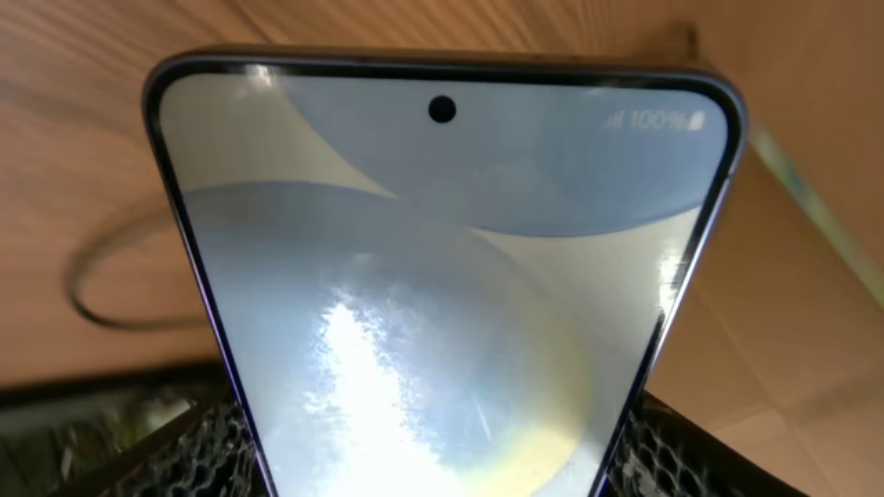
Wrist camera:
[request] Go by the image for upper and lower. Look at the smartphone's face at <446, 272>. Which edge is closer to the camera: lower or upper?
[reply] the upper edge
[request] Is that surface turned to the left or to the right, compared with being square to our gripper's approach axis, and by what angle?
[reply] to the left by 2°
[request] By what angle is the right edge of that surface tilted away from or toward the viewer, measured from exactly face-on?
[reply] toward the viewer by 2°
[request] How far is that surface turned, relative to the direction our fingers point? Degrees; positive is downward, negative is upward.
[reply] 3
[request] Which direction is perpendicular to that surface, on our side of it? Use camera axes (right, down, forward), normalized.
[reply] [-0.04, 0.49, -0.87]
